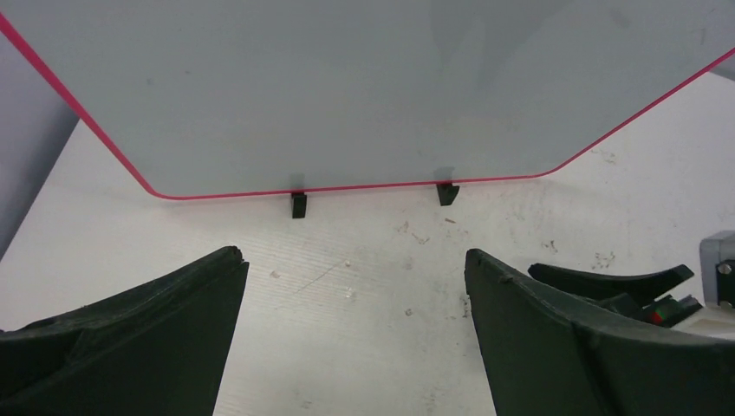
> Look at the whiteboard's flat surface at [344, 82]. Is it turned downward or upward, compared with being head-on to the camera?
down
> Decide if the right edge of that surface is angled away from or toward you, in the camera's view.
away
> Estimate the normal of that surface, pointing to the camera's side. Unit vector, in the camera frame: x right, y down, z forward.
[0.13, 0.93, -0.34]
